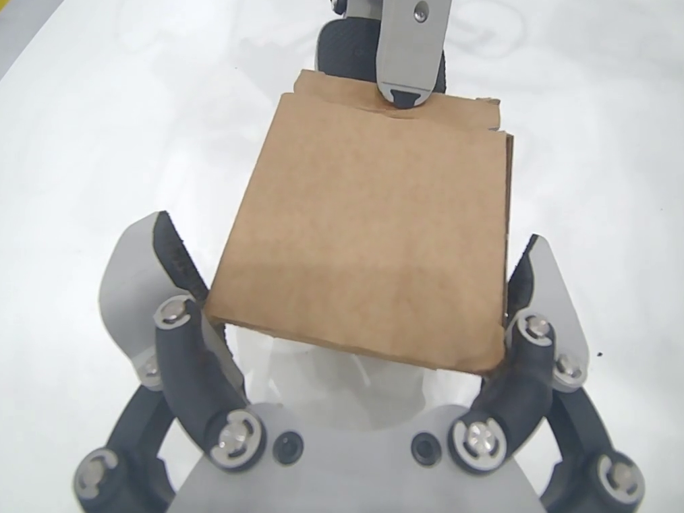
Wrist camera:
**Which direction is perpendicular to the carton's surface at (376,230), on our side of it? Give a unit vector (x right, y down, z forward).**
[-0.03, -0.33, -0.94]

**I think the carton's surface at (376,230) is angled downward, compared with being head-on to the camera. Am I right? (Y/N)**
N

